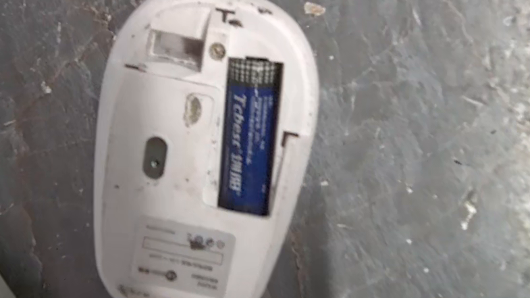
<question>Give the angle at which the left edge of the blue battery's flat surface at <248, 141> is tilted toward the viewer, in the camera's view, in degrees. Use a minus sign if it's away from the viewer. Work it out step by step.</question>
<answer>Normal (right, down, forward): x=-0.03, y=0.27, z=-0.96
Result: -4</answer>
